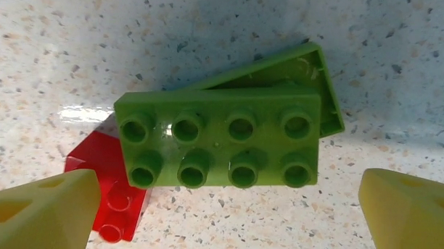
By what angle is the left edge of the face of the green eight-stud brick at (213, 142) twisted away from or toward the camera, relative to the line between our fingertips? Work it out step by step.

Normal (right, down, forward): [-0.11, 0.45, -0.89]
Line between the fingertips: [1.00, -0.01, -0.02]
Result: 6 deg away

